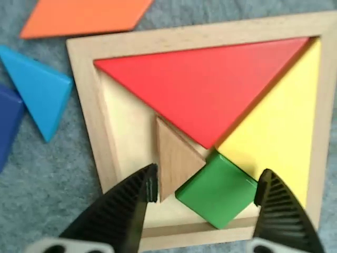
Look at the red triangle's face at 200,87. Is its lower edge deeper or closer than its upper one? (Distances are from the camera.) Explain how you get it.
Normal (right, down, forward): (0.01, 0.32, -0.95)
Result: Deeper
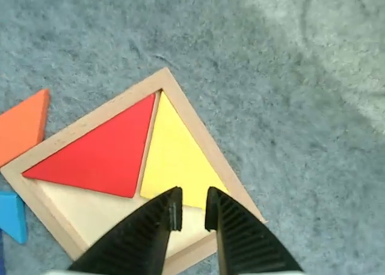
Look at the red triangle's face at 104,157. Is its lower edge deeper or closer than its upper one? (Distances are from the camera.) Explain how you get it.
Normal (right, down, forward): (0.02, 0.14, -0.99)
Result: Deeper
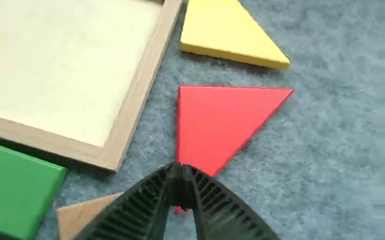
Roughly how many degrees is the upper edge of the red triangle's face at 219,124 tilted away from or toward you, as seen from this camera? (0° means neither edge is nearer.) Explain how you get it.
Normal (right, down, forward): (0.09, -0.29, -0.95)
Result: Away by 16 degrees
